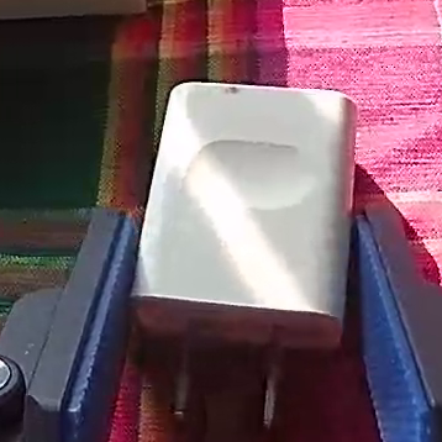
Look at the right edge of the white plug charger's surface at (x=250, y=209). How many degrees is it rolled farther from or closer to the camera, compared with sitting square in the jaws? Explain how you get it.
Normal (right, down, forward): [-0.04, -0.44, -0.90]
Line between the fingertips: [1.00, 0.00, -0.02]
Result: Closer by 2°.
